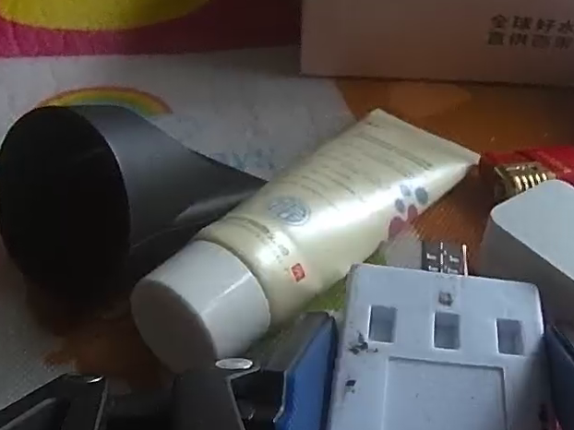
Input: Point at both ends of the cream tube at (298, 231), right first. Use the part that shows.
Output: (448, 115) and (150, 348)
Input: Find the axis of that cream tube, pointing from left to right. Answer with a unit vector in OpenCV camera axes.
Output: (0.55, -0.40, 0.73)
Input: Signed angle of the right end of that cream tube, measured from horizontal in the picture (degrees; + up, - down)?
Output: 38
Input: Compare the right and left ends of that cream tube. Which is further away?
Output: the right end
